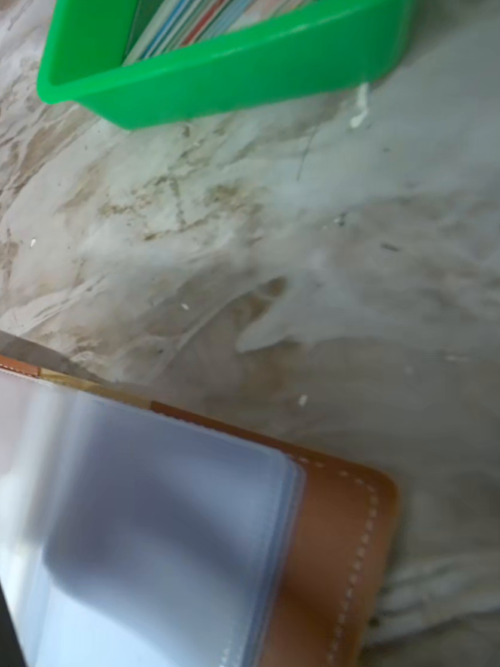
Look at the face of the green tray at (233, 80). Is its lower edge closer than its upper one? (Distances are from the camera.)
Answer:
No.
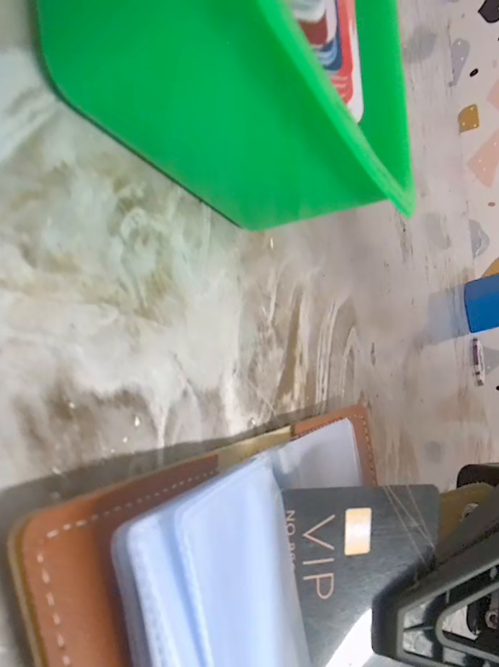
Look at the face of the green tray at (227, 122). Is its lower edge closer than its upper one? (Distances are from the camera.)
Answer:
No.
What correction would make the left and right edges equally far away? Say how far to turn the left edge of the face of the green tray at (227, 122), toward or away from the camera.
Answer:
Turn it toward the camera by 6°.
